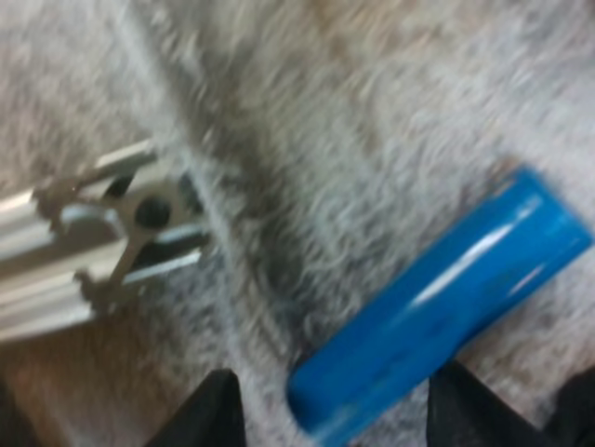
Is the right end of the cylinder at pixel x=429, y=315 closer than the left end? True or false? true
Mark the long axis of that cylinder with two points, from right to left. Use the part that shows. x=563, y=200 and x=301, y=426
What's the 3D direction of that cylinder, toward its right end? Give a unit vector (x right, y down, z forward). [0.66, -0.68, -0.31]
